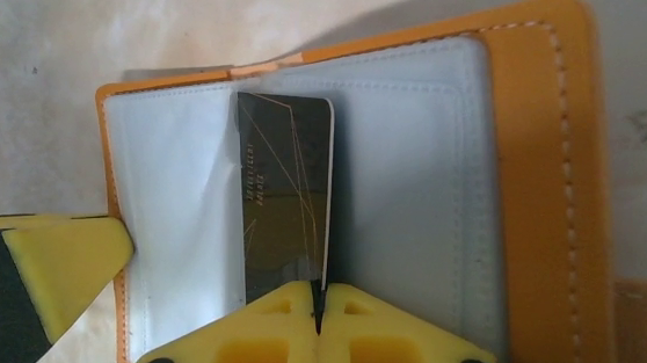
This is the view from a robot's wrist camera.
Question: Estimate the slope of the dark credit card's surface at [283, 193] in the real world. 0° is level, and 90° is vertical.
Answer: 4°

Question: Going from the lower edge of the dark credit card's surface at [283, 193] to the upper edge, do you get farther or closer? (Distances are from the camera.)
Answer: Closer

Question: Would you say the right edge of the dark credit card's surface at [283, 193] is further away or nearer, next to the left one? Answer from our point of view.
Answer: Nearer

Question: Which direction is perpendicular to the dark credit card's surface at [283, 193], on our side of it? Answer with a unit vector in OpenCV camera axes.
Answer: [-0.62, 0.13, -0.77]

